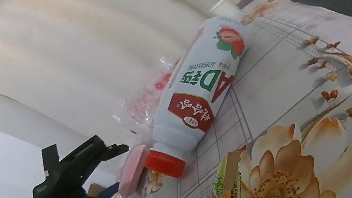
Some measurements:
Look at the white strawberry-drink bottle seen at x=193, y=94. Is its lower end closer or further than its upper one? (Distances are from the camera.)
closer
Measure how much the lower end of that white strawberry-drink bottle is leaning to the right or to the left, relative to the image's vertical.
24 degrees left
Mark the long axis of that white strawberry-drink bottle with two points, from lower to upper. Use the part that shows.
x=161, y=174 and x=232, y=19
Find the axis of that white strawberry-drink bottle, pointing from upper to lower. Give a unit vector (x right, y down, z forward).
[-0.36, 0.89, -0.26]
